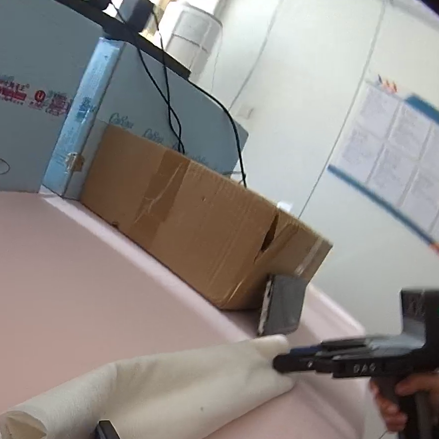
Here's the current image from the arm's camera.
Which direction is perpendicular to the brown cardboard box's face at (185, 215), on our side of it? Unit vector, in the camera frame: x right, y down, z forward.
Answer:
[-0.49, -0.10, -0.87]
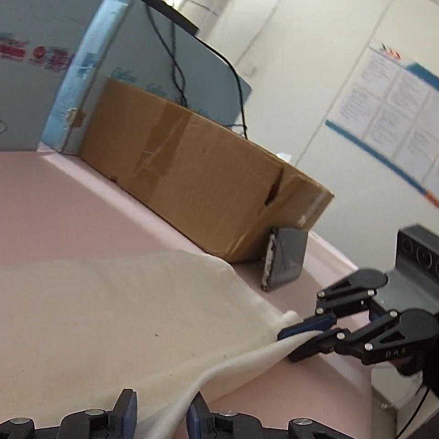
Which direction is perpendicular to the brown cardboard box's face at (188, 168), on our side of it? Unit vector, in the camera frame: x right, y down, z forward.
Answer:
[-0.49, 0.02, -0.87]
